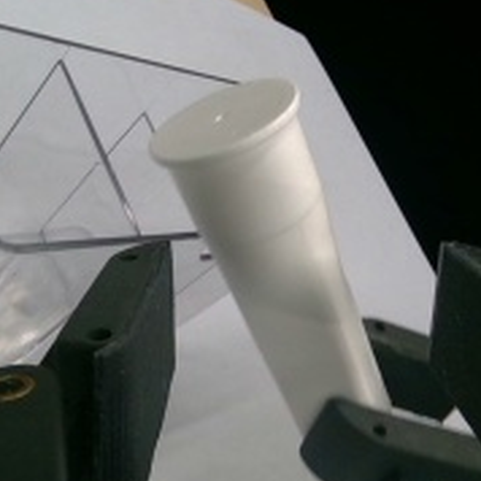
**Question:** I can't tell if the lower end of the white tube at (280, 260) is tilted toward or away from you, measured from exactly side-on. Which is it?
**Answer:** away from me

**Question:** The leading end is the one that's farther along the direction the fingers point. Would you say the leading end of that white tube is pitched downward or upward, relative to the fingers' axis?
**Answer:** downward

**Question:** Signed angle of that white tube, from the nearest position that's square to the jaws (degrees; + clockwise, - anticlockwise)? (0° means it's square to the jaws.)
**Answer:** -21

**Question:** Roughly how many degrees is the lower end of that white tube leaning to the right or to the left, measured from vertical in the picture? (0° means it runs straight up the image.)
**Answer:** 24° to the right

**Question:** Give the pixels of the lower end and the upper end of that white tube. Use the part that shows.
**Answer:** (351, 421) and (208, 96)

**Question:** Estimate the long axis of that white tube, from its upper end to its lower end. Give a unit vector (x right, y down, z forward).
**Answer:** [0.36, 0.75, 0.56]

